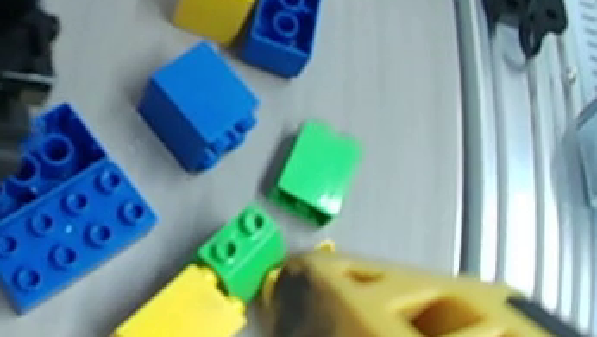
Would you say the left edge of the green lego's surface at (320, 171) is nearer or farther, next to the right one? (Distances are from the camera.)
nearer
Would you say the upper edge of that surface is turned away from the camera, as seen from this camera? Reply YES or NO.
YES
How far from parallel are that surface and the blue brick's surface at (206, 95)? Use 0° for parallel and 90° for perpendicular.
2 degrees
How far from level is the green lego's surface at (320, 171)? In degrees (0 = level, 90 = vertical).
0 degrees
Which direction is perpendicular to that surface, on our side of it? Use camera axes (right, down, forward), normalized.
x=0.37, y=-0.39, z=-0.84
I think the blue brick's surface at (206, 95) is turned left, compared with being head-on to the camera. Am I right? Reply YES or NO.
NO
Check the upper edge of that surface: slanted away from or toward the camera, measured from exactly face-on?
away from the camera
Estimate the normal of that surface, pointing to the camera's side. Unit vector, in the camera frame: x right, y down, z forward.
x=0.35, y=-0.37, z=-0.86
